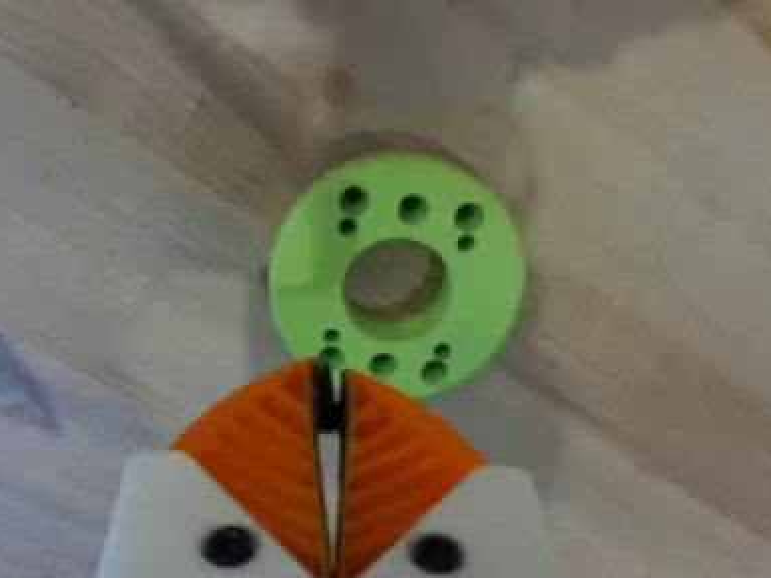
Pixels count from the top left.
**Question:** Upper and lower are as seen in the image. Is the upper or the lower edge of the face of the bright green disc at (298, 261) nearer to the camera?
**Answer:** The upper edge

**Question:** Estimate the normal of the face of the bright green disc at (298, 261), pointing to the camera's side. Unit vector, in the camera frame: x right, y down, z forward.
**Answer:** [0.08, 0.37, -0.93]

